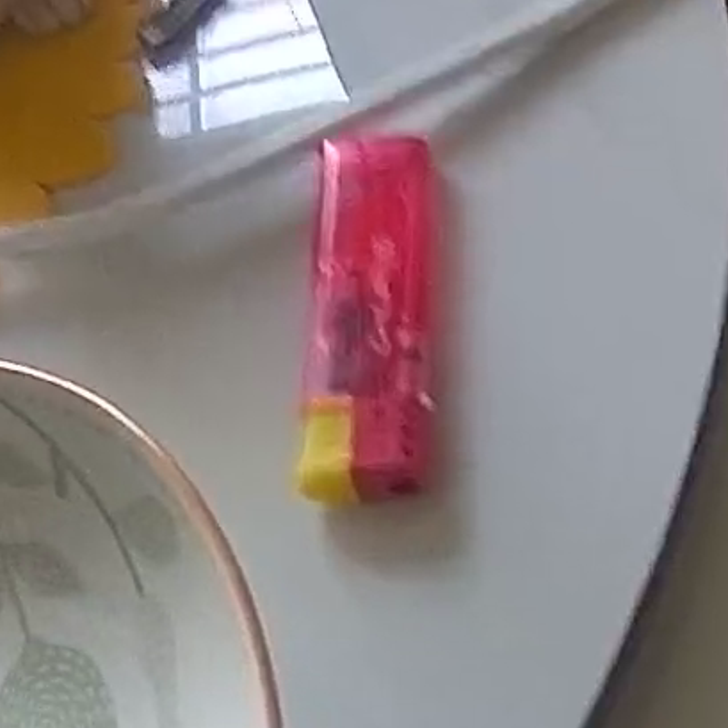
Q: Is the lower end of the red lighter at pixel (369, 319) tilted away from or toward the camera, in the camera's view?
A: toward
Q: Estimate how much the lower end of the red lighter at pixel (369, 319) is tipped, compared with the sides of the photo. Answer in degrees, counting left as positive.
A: 1
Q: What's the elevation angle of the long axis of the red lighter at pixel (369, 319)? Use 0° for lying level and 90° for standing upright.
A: 5 deg
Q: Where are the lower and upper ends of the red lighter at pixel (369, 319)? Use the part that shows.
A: (364, 507) and (373, 133)
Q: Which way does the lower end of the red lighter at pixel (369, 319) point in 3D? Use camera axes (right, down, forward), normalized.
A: x=-0.03, y=0.81, z=-0.58
